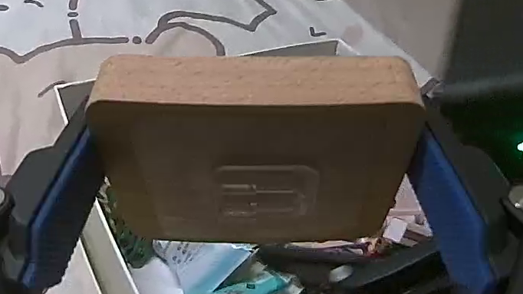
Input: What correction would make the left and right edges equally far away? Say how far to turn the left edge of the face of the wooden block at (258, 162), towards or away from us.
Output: Turn it 1 deg away from us.
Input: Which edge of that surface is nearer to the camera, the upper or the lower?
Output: The upper edge.
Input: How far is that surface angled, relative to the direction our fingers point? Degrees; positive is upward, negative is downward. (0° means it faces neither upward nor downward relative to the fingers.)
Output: -11
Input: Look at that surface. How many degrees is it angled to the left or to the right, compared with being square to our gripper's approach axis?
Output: 0 deg.
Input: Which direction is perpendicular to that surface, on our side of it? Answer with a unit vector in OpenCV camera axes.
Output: x=0.02, y=0.72, z=-0.69
